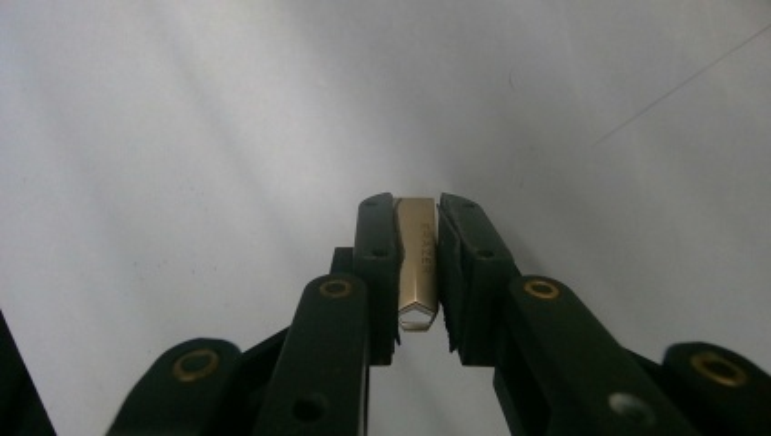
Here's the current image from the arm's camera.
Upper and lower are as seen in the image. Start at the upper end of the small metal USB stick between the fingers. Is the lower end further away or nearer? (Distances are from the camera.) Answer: nearer
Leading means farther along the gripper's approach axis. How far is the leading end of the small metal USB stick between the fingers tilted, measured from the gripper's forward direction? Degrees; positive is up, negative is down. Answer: 43
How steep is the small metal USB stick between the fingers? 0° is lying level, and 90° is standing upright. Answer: 20°
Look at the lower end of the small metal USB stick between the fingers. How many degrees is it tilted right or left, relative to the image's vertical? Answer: 0°
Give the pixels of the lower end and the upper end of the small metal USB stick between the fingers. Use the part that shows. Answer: <419, 331> and <418, 198>
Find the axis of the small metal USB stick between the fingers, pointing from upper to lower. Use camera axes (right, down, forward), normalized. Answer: (-0.04, 0.88, -0.48)
